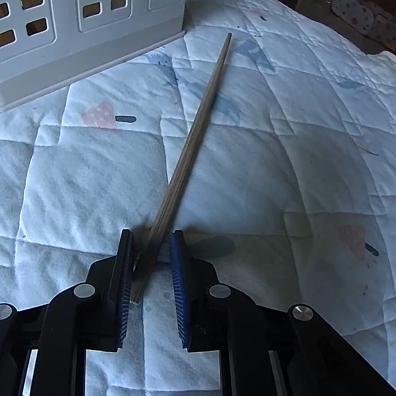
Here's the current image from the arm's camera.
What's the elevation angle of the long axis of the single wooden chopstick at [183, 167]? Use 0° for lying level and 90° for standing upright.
0 degrees.
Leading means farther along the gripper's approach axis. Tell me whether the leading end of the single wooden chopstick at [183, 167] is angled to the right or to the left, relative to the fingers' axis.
Right.
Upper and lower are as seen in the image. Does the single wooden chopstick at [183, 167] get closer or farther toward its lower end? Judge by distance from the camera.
Closer.
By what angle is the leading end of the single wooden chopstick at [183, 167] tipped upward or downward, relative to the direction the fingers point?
Up by 39 degrees.
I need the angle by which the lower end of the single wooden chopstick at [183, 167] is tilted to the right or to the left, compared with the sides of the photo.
Left by 20 degrees.
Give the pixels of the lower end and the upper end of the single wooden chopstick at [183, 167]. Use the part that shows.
[130, 301] and [230, 33]
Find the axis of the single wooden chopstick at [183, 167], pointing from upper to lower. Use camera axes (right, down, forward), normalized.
[-0.26, 0.82, -0.52]
